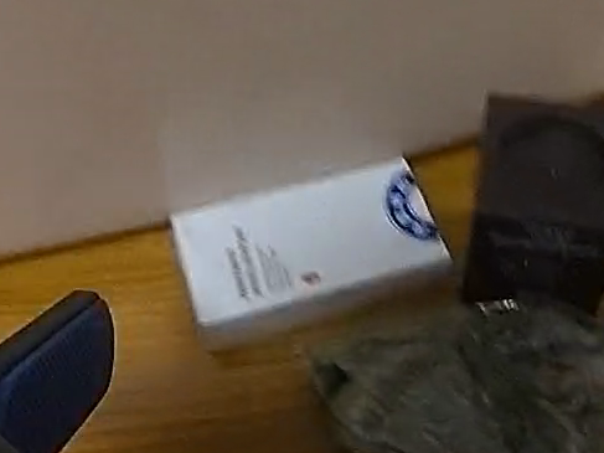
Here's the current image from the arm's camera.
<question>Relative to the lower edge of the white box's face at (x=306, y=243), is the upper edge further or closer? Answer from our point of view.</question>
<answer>further</answer>
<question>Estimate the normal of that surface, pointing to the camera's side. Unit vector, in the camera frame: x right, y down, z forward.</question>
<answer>[-0.05, -0.52, -0.85]</answer>
